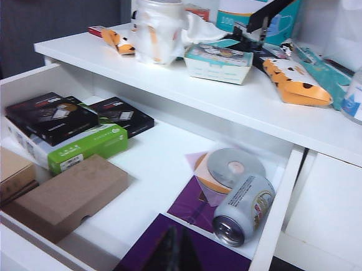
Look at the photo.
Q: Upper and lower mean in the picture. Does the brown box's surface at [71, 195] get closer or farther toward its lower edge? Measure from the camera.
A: Closer
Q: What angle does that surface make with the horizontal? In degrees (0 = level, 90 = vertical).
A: 3 degrees
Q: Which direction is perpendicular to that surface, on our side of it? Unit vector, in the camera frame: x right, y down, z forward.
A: [0.12, -0.80, -0.58]
